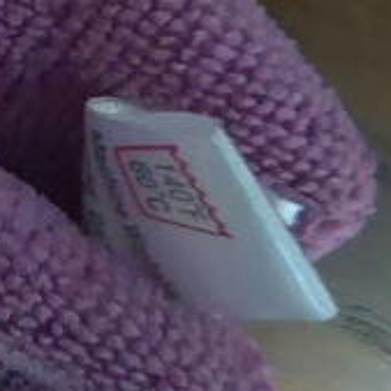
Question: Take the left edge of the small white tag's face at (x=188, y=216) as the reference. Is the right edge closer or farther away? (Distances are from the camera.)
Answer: Closer

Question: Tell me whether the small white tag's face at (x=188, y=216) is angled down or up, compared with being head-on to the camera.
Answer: Down

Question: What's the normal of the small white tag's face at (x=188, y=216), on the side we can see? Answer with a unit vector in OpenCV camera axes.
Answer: [-0.38, 0.57, -0.73]

